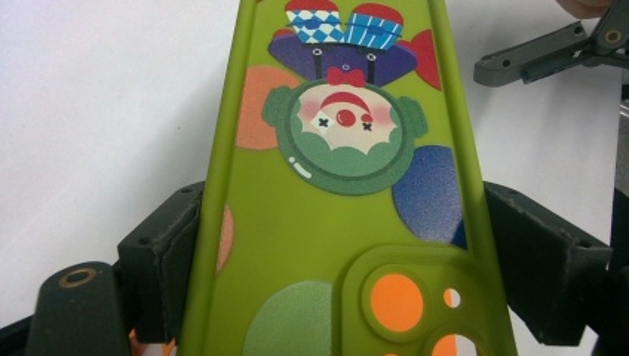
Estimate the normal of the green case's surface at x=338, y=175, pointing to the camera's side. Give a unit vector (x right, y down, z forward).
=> (0.06, -0.38, -0.92)
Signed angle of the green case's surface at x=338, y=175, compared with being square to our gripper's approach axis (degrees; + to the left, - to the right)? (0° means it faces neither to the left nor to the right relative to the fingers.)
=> -4
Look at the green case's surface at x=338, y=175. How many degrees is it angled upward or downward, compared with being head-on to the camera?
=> 23 deg upward
